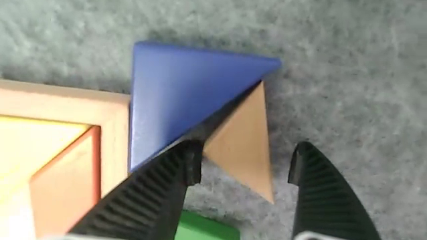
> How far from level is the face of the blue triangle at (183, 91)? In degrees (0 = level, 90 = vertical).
5 deg
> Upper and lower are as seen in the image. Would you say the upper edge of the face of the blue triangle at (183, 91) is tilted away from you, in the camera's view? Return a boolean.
False
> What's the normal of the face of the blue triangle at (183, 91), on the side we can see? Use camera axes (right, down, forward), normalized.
x=0.00, y=0.35, z=-0.94
